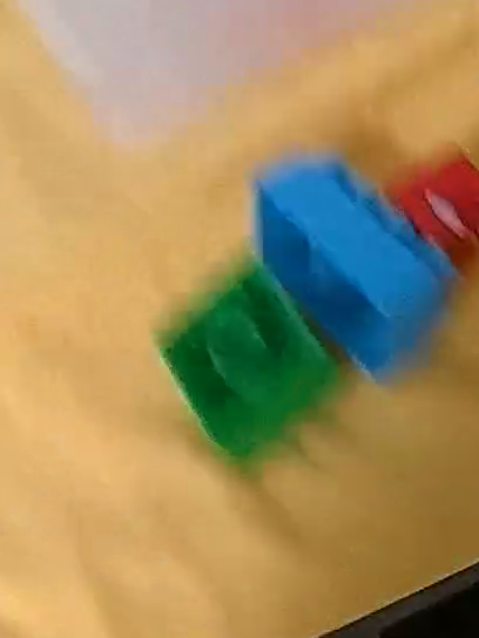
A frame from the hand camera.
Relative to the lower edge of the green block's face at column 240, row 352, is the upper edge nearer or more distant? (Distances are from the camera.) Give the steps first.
Normal (right, down, forward): (-0.29, -0.39, -0.87)
Result: More distant
